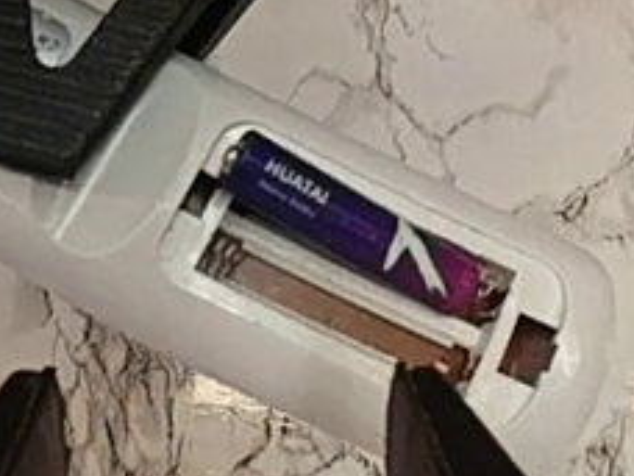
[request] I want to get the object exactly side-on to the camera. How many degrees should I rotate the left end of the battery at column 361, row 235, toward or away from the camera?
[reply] Turn it away from the camera by 8 degrees
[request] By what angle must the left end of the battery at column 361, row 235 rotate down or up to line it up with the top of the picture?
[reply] Turn it down by 27 degrees
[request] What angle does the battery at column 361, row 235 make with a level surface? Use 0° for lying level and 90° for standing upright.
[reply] 28 degrees
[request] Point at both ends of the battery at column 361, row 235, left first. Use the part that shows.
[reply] column 221, row 163 and column 502, row 303
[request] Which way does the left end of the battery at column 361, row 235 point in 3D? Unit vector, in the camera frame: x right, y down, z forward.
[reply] (-0.88, -0.46, -0.09)
